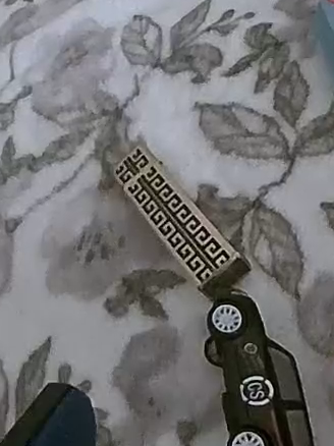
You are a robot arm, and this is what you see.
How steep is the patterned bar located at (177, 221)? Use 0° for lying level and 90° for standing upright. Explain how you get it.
Ends: upper (125, 155); lower (231, 286)
Axis, lower to upper (right, down, forward): x=-0.49, y=-0.61, z=0.62
Up: x=-0.45, y=-0.43, z=-0.78
Result: 0°.
